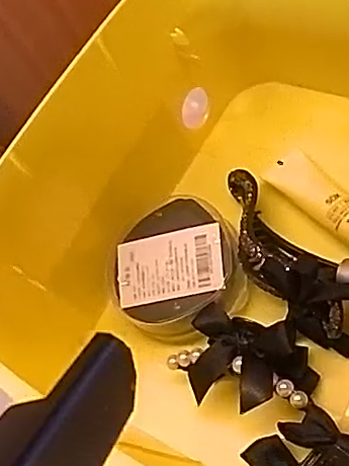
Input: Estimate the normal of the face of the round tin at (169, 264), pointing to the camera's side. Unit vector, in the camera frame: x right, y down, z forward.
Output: [-0.46, -0.34, -0.82]
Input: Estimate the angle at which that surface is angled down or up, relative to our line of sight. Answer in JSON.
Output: {"direction": "up", "degrees": 20}
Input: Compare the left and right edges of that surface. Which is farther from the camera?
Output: Left.
